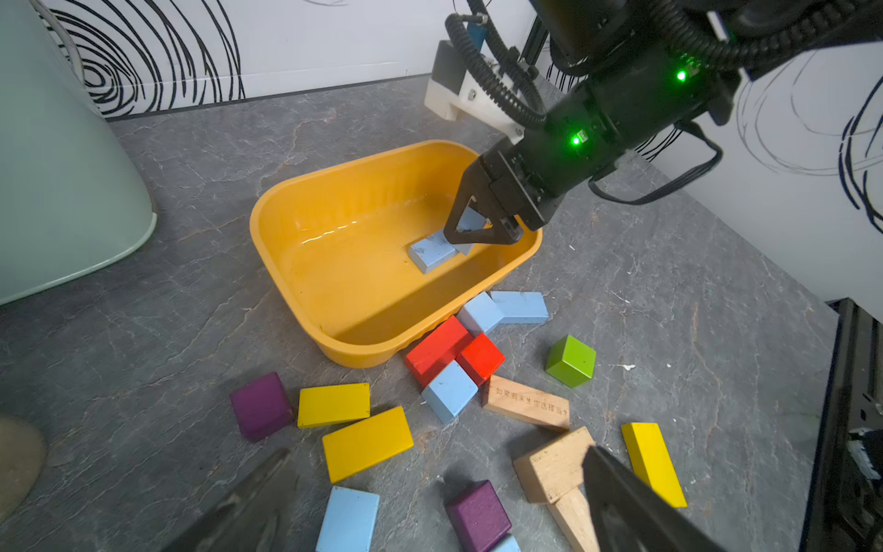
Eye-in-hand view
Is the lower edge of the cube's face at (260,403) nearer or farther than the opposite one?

Nearer

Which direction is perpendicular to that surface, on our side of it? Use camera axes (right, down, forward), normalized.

x=0.25, y=-0.52, z=-0.82

